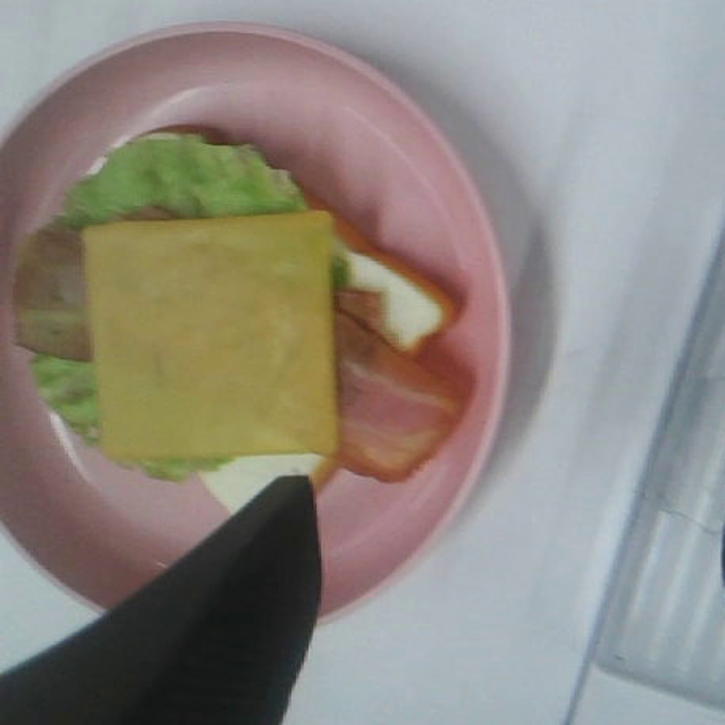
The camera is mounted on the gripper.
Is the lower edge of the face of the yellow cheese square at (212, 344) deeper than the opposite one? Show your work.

Normal (right, down, forward): x=-0.32, y=0.19, z=-0.93
Result: yes

